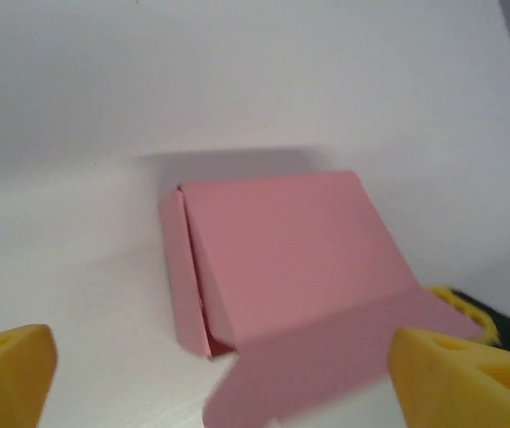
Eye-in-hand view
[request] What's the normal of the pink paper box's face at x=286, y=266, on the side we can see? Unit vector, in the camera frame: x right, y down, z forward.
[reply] (0.44, -0.43, -0.79)
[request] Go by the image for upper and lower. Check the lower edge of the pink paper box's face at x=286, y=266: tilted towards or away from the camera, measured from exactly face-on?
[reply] towards
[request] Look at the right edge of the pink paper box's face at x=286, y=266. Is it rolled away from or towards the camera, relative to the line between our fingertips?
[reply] away
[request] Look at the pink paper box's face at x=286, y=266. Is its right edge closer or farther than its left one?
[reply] farther
